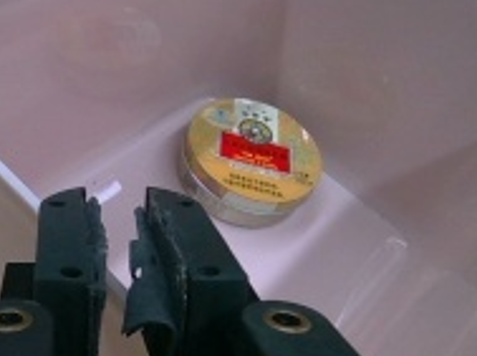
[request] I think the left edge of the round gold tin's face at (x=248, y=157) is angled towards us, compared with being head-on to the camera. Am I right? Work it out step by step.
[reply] Normal (right, down, forward): [0.34, -0.60, -0.73]
Result: Yes.
